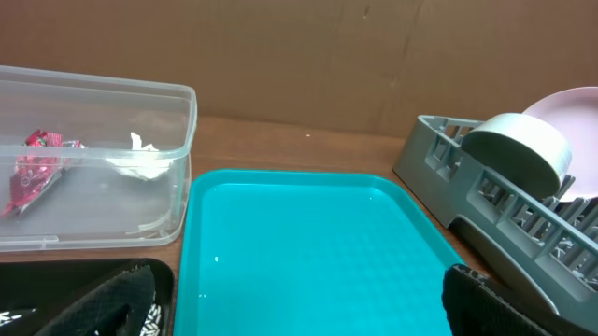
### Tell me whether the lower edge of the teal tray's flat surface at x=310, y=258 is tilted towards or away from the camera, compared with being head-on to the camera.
towards the camera

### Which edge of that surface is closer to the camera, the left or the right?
the left edge

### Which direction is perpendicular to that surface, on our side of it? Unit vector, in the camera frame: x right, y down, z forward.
(0.20, -0.84, -0.51)

